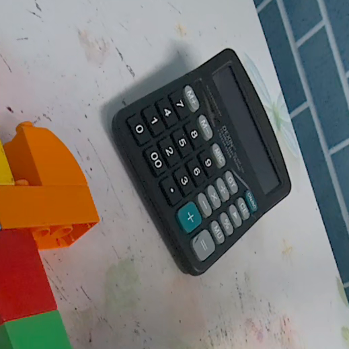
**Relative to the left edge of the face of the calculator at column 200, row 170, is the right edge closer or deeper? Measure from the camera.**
Deeper.

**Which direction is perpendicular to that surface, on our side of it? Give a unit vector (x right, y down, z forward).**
(0.65, -0.40, -0.65)

